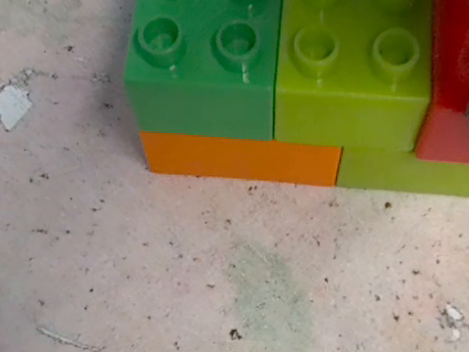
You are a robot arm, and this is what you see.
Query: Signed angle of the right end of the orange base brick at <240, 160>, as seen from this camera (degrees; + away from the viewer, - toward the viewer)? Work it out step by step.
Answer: Ends: right <339, 168>; left <139, 151>
Axis, left to right (right, down, forward): [0.99, 0.08, -0.08]
Result: -4
